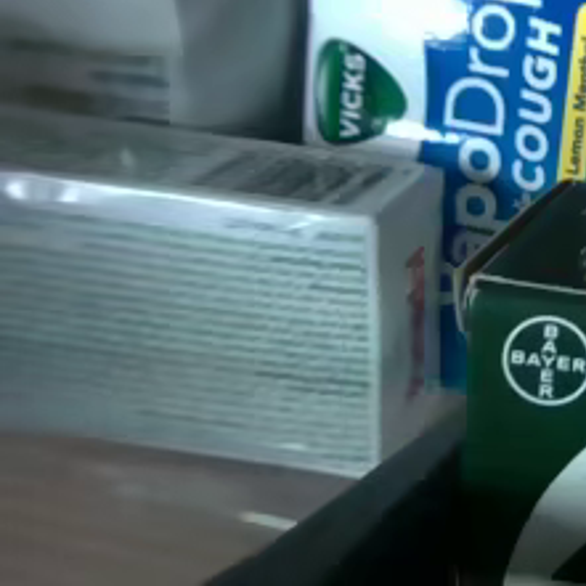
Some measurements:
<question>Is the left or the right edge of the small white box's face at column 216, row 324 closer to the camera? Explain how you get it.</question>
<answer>Normal (right, down, forward): [-0.56, 0.42, -0.71]
Result: The right edge</answer>
